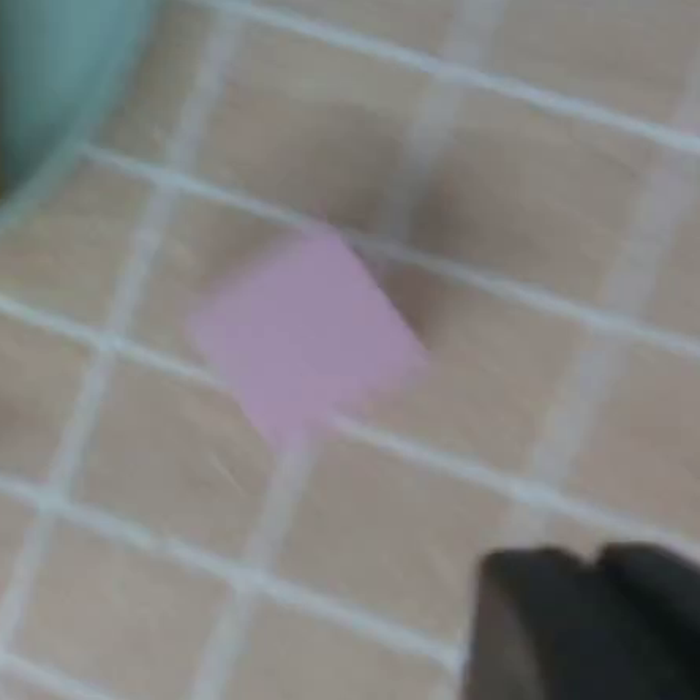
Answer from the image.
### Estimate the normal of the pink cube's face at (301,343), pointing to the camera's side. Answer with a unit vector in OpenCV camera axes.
x=-0.01, y=0.12, z=-0.99

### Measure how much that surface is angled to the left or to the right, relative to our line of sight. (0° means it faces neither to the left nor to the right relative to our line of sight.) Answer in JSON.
{"direction": "left", "degrees": 2}

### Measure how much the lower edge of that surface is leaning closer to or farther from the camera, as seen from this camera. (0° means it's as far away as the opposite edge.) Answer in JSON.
{"direction": "farther", "degrees": 6}

